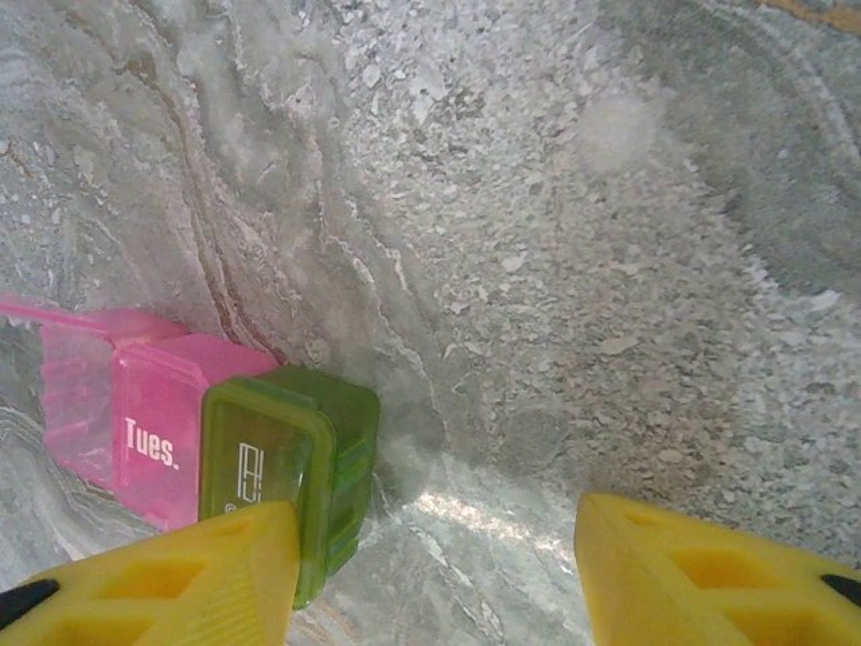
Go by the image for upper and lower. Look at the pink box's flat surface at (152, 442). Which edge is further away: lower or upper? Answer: the lower edge
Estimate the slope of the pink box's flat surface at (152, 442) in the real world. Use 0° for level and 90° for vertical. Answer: 3 degrees
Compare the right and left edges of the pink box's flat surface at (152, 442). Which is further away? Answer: the left edge
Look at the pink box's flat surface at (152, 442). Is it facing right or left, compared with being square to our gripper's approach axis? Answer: left
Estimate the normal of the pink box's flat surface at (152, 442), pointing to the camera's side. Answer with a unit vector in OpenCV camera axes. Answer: x=-0.47, y=0.11, z=-0.88
